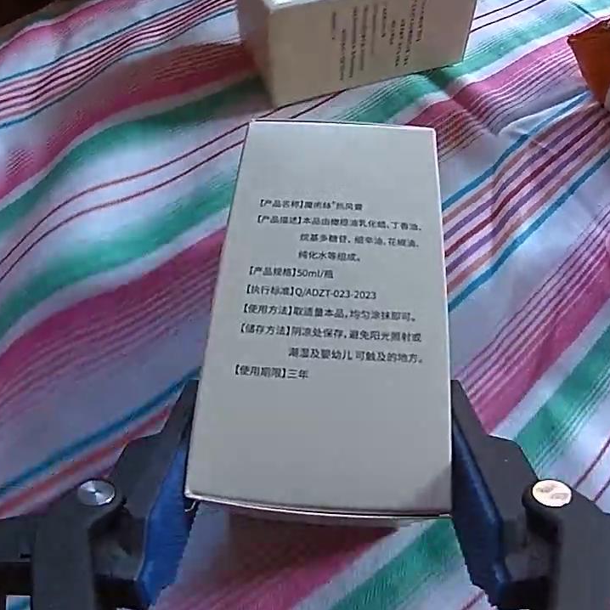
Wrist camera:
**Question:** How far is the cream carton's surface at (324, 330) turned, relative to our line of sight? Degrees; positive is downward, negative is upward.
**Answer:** -23

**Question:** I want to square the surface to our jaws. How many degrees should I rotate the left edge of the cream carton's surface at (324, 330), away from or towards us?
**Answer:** 0°.

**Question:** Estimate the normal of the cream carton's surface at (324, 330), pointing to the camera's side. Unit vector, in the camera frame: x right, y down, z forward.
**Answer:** (-0.02, -0.44, -0.90)

